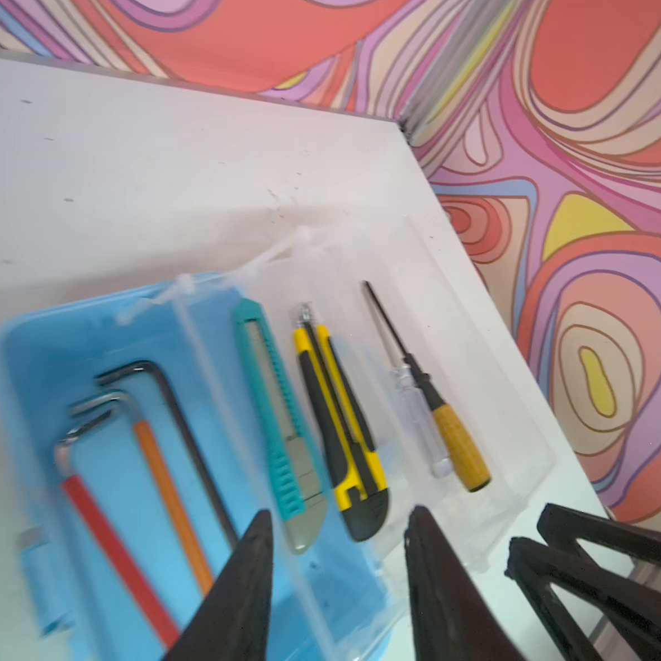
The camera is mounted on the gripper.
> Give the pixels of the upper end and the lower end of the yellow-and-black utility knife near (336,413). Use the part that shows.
(299,305) and (377,535)
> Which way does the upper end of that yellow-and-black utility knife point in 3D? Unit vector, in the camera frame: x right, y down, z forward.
[-0.34, -0.87, 0.35]
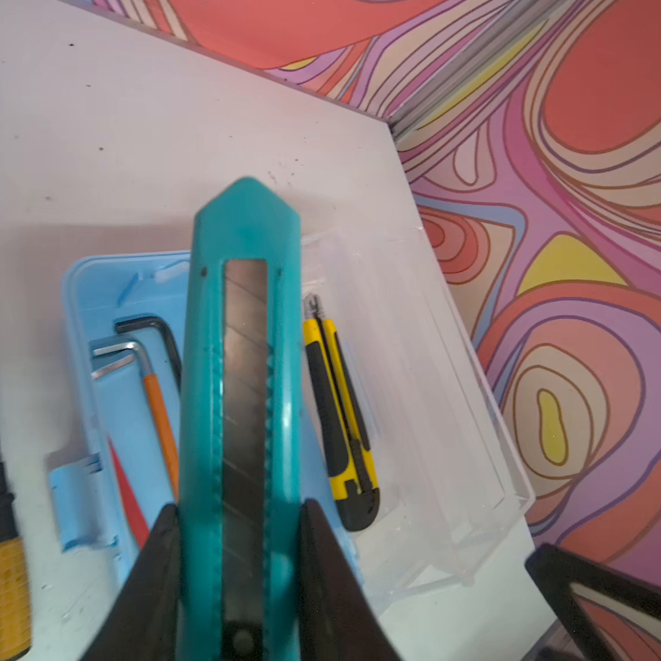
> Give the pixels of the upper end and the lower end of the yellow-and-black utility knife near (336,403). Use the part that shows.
(309,294) and (366,529)
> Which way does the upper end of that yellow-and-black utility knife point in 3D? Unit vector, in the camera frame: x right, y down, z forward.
[-0.24, -0.94, 0.26]
